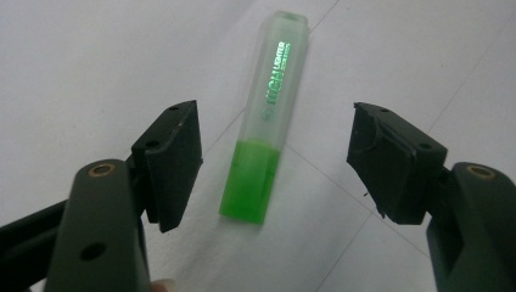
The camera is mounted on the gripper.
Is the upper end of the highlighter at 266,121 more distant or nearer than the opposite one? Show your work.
Ends: upper 293,13; lower 240,221
Axis, lower to upper (right, down, forward): (0.25, -0.96, 0.16)
Result: more distant
